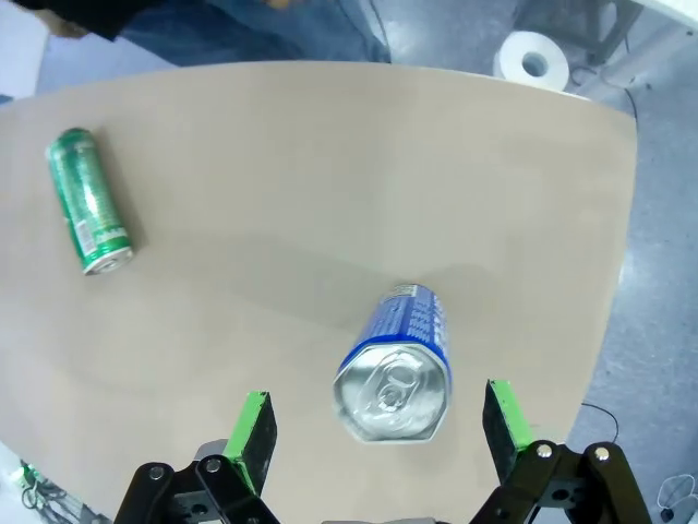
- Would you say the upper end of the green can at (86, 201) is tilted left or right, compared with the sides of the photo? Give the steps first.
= Ends: upper (65, 132); lower (113, 268)
Result: Left
